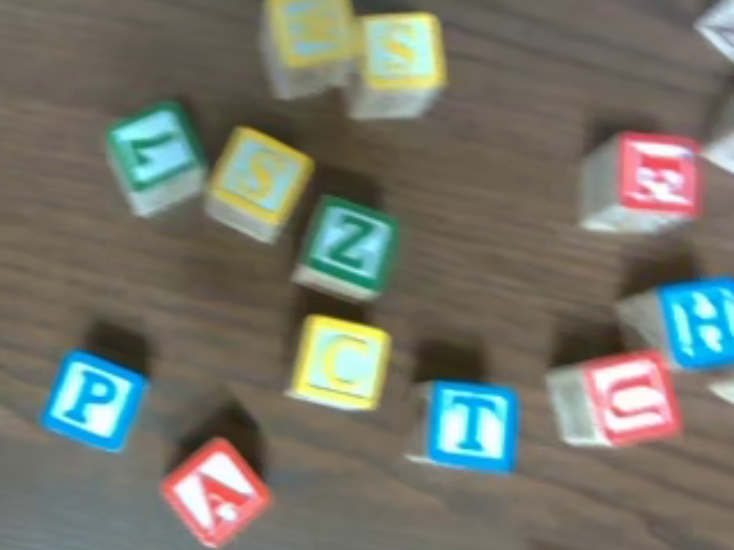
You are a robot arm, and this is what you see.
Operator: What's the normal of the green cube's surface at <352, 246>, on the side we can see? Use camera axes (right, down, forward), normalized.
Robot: [0.20, -0.21, -0.96]
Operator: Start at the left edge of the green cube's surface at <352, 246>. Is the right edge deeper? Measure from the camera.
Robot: yes
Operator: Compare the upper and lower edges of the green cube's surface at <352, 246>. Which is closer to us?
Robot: lower
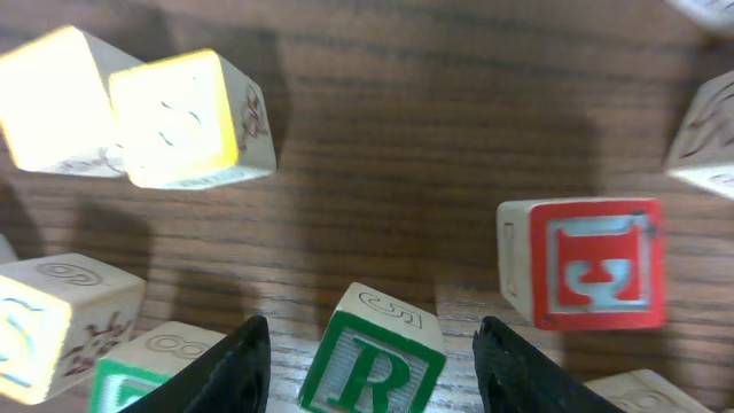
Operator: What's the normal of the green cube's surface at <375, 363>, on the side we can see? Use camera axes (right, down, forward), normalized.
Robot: [-0.07, 0.00, -1.00]
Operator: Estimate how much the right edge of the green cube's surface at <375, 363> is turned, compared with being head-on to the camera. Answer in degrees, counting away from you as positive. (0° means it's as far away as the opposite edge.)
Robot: -3
